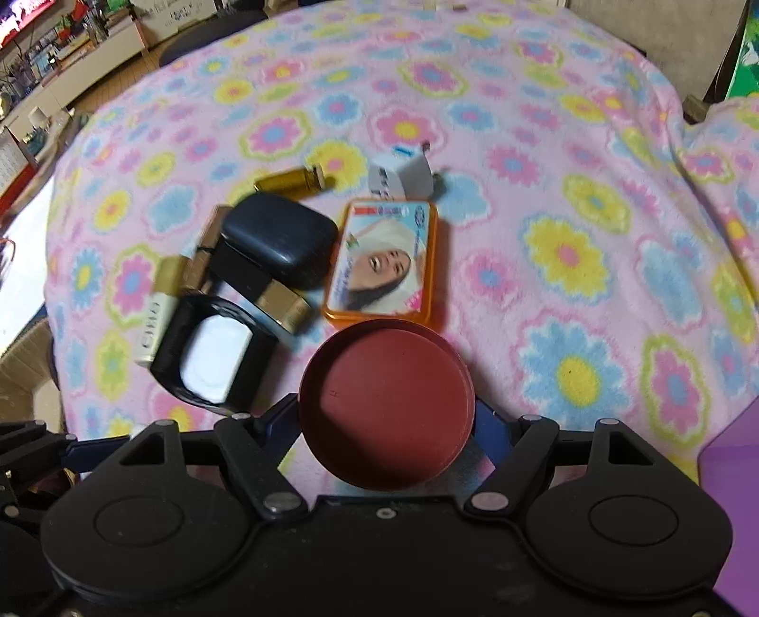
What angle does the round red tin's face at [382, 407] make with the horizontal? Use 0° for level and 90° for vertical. 5 deg.
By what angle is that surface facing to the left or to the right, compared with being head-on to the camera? Left by 2 deg.
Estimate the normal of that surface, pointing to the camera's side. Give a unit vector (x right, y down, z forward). [-0.05, -0.36, -0.93]
